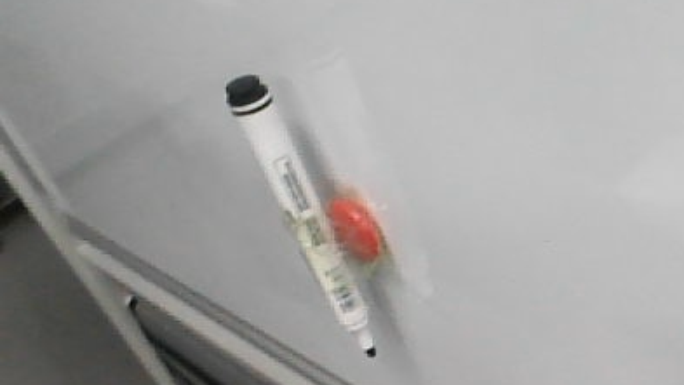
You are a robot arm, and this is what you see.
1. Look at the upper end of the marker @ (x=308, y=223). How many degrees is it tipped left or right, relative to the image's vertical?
Left by 26°
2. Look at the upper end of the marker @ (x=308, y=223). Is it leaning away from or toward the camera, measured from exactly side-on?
Toward
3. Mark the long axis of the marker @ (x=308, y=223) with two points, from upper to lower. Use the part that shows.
(x=237, y=77) and (x=372, y=356)
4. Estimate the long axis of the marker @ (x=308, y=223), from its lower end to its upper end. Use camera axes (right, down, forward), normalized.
[-0.32, -0.80, -0.51]
